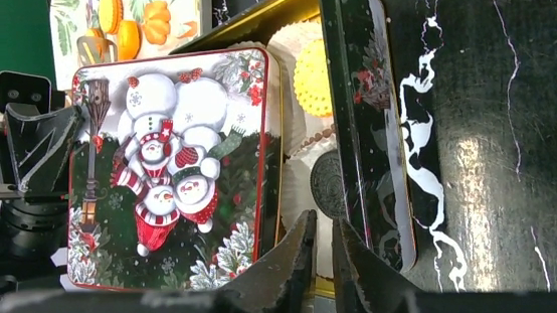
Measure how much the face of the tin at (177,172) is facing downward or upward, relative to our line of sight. Upward by 4°.
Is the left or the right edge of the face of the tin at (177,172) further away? The left edge.
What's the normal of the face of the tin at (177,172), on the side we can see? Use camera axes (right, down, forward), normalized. (-0.42, -0.09, -0.90)
